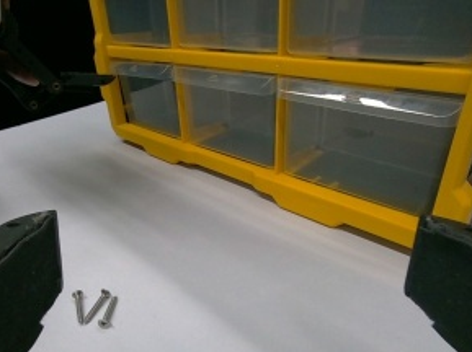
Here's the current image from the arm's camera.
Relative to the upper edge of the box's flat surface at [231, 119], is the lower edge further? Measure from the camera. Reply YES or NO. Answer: YES
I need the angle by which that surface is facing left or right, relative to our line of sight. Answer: 44° left.
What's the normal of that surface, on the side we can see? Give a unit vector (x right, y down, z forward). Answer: (-0.66, 0.39, -0.65)
